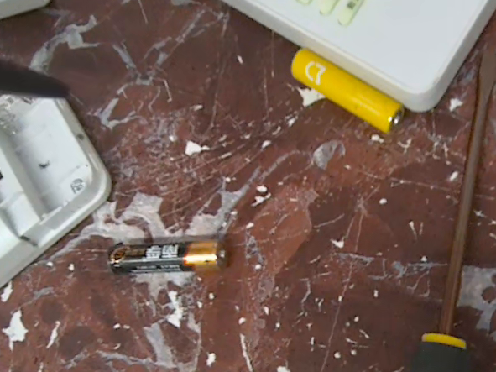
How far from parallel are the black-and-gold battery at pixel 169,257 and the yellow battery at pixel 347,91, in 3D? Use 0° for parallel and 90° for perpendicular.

35°.

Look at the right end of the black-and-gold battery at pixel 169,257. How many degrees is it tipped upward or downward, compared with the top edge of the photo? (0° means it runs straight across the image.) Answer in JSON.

{"direction": "up", "degrees": 4}

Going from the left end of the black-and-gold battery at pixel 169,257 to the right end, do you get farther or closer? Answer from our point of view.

Closer.

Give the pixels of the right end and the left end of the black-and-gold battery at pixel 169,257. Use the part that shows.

226,253 and 109,261

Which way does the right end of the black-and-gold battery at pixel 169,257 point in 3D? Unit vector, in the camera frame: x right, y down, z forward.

x=0.95, y=-0.09, z=-0.31

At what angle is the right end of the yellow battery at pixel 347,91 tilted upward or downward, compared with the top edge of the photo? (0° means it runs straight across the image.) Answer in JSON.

{"direction": "down", "degrees": 31}

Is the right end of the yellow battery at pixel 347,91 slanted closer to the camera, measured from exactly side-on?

Yes.

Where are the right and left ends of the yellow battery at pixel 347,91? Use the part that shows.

398,122 and 293,59

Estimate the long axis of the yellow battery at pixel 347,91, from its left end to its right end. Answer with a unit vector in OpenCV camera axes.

x=0.76, y=0.46, z=-0.47

